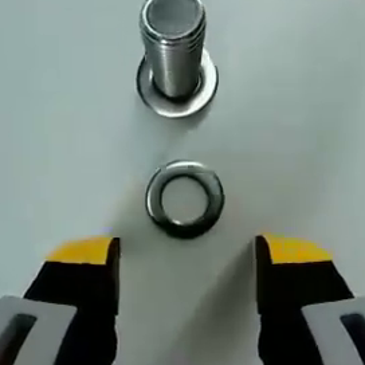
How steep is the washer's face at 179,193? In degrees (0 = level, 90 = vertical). 1 degree
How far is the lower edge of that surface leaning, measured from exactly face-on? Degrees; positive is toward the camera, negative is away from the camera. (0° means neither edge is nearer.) -4
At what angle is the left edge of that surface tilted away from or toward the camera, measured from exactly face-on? 0 degrees
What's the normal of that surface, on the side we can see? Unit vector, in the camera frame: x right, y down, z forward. (0.01, 0.04, -1.00)
